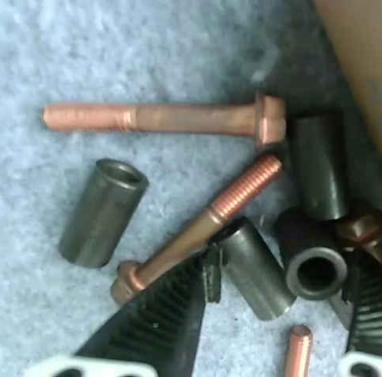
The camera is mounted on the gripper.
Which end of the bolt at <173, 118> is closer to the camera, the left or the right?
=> the right end
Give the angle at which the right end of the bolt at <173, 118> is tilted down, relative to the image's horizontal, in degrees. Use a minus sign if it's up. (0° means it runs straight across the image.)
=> 1
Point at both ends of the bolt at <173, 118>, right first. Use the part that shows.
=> <286, 120> and <42, 116>
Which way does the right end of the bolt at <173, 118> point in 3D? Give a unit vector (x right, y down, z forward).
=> (0.98, 0.03, -0.21)
